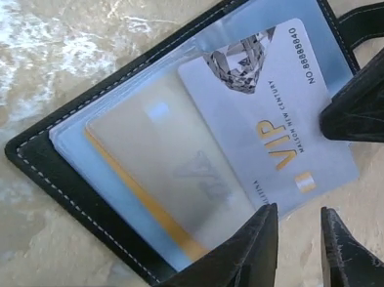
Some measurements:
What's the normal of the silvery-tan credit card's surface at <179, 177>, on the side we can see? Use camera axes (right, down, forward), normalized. (0.26, 0.20, -0.95)
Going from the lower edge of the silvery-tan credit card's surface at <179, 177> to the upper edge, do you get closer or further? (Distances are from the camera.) Closer.
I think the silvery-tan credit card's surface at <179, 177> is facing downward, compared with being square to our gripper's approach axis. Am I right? No.
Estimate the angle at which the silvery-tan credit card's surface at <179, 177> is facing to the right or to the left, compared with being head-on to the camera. 14° right.
